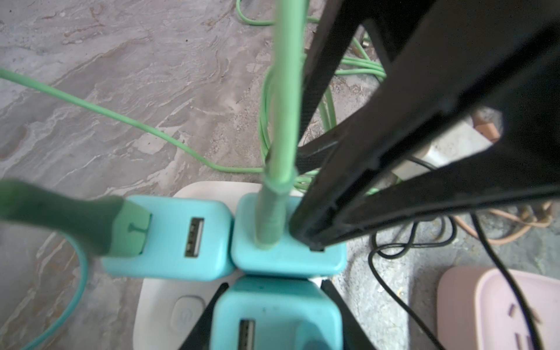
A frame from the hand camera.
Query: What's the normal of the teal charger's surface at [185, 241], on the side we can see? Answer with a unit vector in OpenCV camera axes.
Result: (0.12, -0.37, -0.92)
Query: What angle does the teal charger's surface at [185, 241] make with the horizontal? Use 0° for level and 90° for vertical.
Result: 2°.
